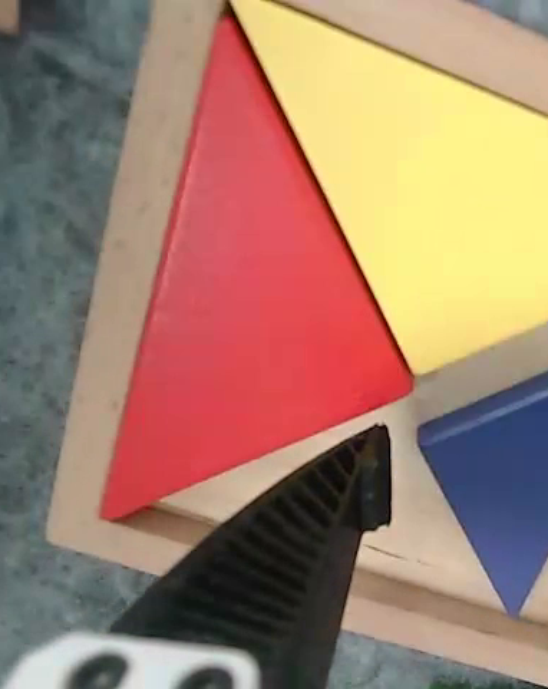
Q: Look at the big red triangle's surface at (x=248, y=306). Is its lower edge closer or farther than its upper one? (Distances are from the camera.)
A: Farther.
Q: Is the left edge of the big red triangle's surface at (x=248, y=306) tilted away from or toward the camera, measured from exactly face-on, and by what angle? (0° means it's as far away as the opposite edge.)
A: 14° away.
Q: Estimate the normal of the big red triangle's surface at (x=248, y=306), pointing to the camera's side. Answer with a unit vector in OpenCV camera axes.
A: x=-0.20, y=0.33, z=-0.92
